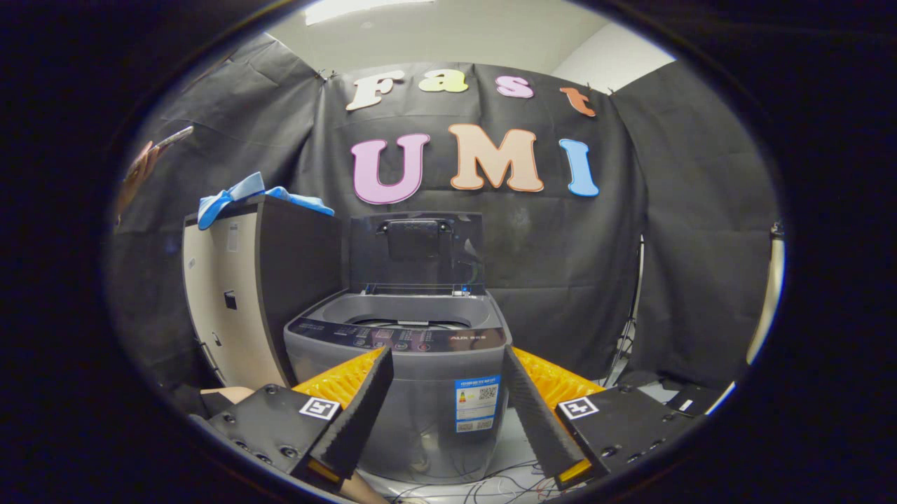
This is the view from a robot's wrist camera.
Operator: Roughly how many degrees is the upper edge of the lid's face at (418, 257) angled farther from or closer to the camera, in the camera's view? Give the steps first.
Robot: Normal (right, down, forward): [-0.02, -0.03, -1.00]
Result: 0 deg
